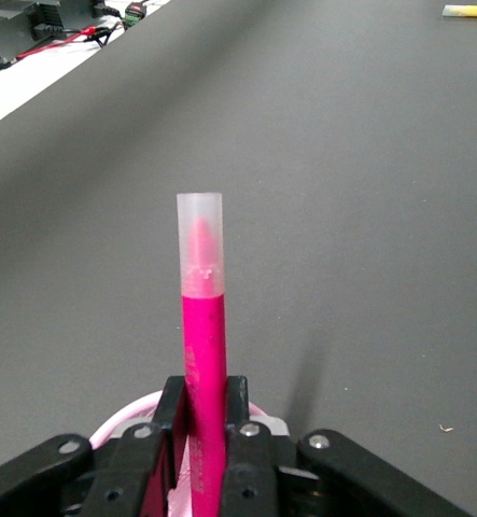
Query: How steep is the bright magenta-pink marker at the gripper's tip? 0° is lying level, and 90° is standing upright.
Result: 47°
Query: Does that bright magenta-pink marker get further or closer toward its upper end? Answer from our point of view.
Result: closer
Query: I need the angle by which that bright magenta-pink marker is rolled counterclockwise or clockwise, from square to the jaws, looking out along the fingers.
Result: 0°
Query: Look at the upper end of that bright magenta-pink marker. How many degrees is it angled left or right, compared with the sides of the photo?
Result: 2° left
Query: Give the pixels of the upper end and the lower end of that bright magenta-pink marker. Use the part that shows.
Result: (199,193) and (209,516)
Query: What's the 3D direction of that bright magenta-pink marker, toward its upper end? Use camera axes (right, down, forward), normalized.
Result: [-0.02, -1.00, -0.08]
